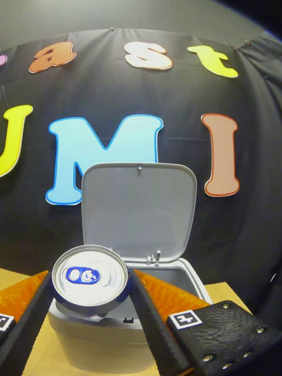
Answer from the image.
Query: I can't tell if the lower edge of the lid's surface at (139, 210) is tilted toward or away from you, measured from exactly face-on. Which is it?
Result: Away from me.
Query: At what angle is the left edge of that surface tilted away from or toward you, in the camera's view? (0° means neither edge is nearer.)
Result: Toward me by 1 degree.
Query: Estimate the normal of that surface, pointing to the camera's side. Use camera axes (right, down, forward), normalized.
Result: [0.02, 0.21, -0.98]
